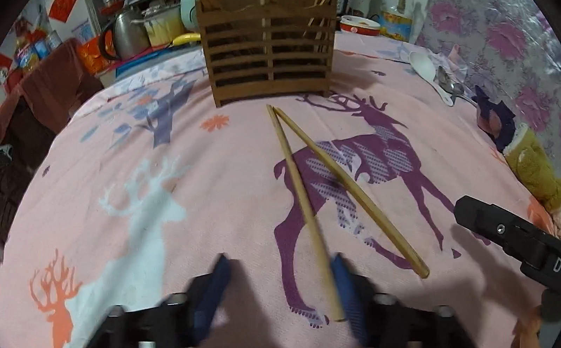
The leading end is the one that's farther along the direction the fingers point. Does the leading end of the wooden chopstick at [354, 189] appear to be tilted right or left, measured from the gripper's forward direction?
left
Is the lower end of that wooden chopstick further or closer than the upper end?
closer
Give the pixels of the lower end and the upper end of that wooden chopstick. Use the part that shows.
[426, 277] and [273, 108]
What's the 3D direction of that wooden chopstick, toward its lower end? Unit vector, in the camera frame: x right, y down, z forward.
[0.49, 0.64, -0.59]
